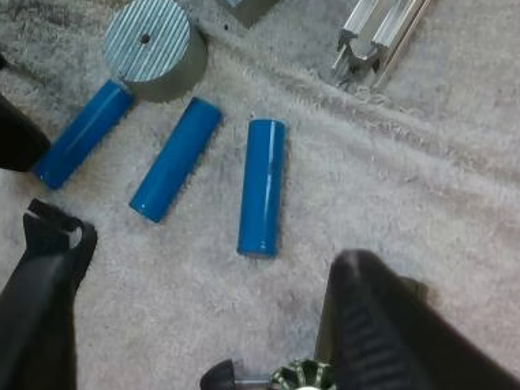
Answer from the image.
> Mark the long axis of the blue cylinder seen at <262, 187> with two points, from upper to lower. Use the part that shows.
<270, 120> and <255, 256>
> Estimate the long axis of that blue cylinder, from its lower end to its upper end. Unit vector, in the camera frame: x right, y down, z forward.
[0.12, -0.97, 0.23]
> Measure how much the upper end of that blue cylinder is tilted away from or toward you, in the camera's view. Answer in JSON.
{"direction": "away", "degrees": 14}
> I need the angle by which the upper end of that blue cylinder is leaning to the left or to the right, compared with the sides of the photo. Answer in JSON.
{"direction": "right", "degrees": 6}
